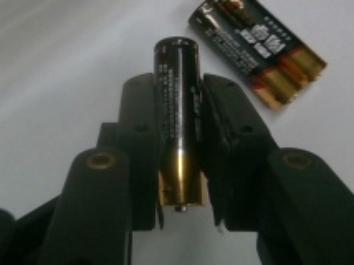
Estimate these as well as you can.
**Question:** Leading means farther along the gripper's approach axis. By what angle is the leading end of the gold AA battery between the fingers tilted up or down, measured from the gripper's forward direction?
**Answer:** 53 degrees up

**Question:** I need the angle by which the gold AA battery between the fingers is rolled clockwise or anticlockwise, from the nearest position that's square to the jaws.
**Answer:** 0 degrees

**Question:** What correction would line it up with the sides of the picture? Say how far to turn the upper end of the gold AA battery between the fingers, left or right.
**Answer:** Turn it 2 degrees right

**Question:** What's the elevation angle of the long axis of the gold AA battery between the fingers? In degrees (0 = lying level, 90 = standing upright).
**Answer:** 2 degrees

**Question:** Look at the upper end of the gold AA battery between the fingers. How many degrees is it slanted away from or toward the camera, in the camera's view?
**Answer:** 14 degrees away from the camera

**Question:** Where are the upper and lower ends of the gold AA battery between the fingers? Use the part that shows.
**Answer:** x=177, y=37 and x=183, y=211

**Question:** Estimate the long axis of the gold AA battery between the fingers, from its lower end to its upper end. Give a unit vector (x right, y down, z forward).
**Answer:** [-0.03, -0.98, 0.21]

